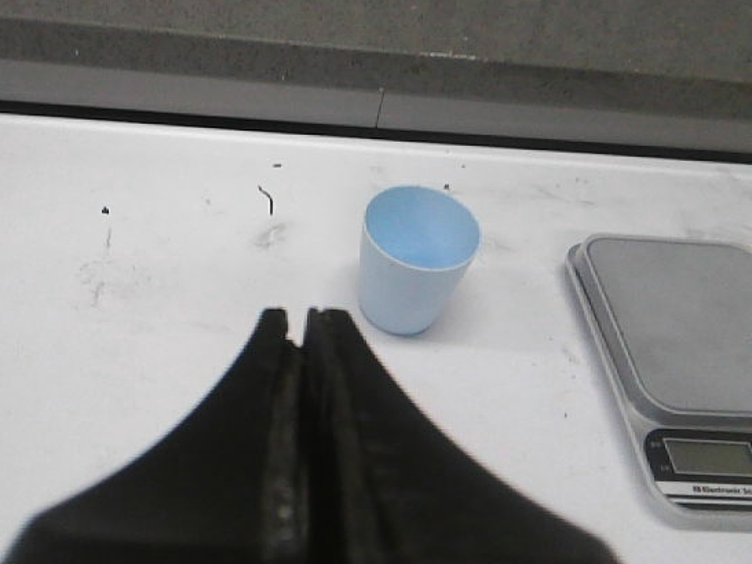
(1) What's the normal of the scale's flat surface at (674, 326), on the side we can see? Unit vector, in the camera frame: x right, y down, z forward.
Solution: (0.15, -0.62, -0.77)
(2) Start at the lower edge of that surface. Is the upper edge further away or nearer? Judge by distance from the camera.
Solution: Further away
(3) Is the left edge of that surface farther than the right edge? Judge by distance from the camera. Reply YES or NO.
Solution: NO
